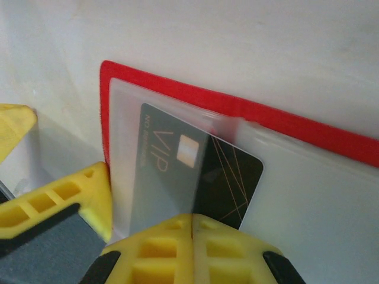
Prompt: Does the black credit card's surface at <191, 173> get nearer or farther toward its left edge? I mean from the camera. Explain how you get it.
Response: Normal (right, down, forward): [-0.59, 0.25, -0.77]
Result: farther

